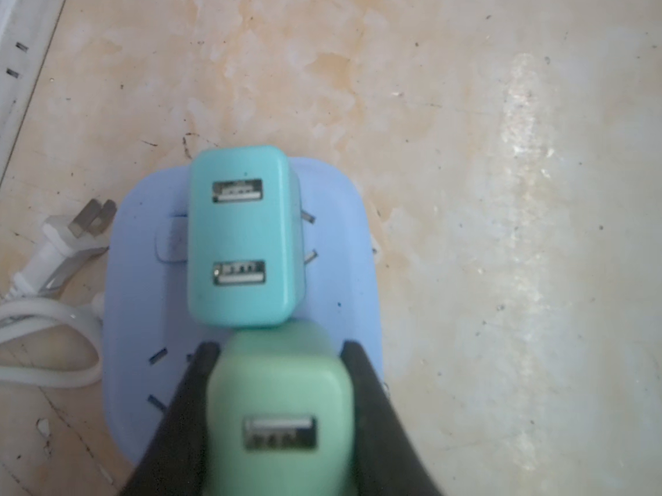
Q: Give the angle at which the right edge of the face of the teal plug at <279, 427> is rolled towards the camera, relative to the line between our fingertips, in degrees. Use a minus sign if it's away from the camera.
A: 2
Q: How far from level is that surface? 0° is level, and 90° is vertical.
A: 9 degrees.
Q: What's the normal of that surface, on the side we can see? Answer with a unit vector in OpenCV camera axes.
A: (0.10, 0.05, -0.99)
